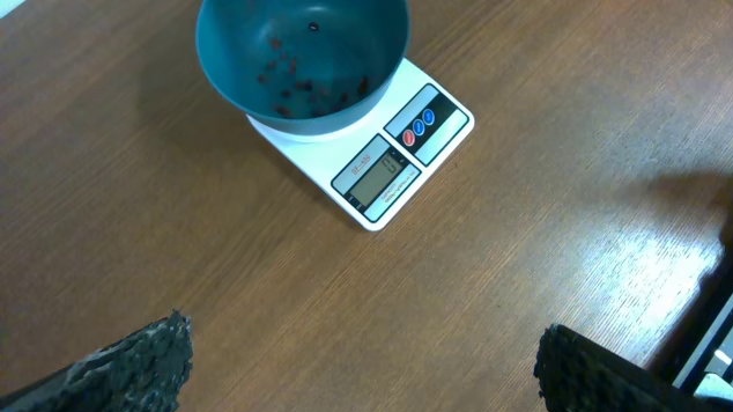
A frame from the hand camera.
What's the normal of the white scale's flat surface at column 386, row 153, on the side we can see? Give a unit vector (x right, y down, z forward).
[0.05, -0.19, -0.98]

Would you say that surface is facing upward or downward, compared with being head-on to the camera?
upward

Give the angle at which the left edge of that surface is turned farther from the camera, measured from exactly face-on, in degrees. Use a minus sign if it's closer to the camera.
-6

